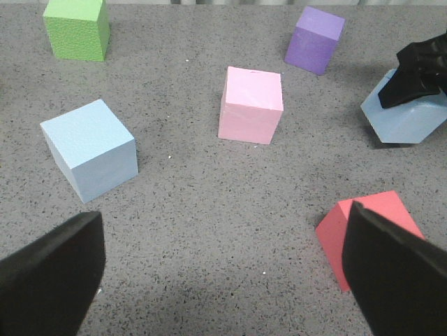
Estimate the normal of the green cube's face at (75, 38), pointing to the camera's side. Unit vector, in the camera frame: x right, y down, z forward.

[0.08, 0.83, -0.55]

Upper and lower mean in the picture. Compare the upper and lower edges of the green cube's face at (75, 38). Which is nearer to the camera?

Upper.

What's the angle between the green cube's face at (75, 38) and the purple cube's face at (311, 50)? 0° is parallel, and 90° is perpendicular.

27 degrees.

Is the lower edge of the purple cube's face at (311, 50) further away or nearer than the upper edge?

Further away.

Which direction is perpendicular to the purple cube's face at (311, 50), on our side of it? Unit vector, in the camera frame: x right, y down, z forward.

[-0.38, 0.74, -0.56]

